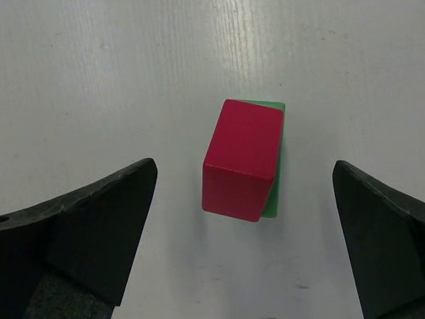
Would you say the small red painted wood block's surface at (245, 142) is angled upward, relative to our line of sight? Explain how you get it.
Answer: Normal (right, down, forward): (0.02, -0.53, -0.85)
Result: yep
